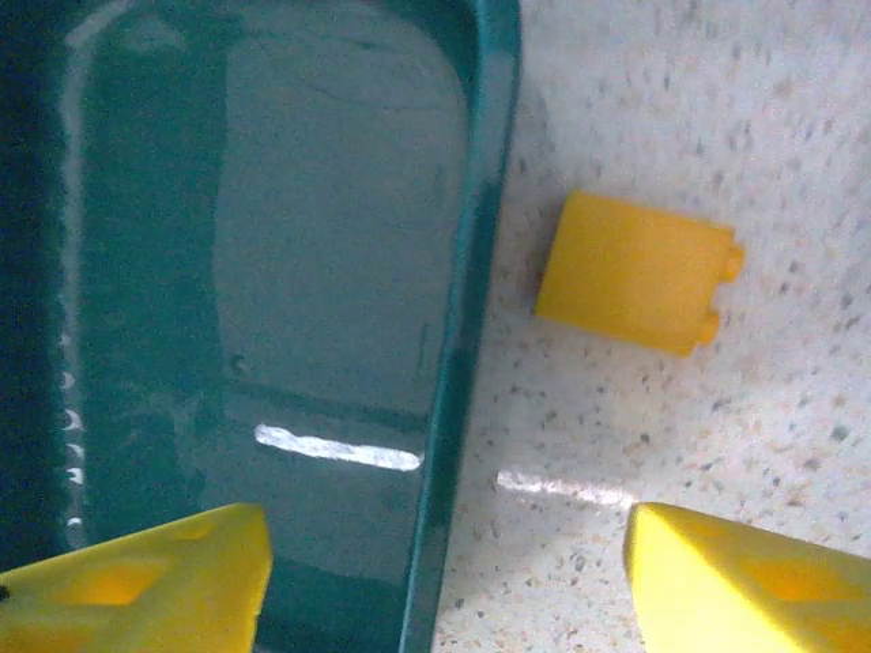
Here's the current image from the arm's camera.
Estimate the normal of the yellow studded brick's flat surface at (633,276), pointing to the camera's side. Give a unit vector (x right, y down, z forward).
x=-0.25, y=0.17, z=-0.95
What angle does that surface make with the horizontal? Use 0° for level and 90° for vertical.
1 deg
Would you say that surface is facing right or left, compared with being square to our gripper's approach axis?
Left
